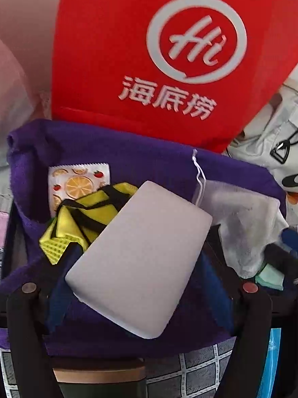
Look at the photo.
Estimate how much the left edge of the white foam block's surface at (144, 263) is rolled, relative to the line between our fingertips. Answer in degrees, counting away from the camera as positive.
-9
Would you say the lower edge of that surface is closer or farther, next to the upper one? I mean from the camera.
closer
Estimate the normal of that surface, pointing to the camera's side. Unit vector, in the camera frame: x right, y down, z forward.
x=0.22, y=-0.61, z=-0.76
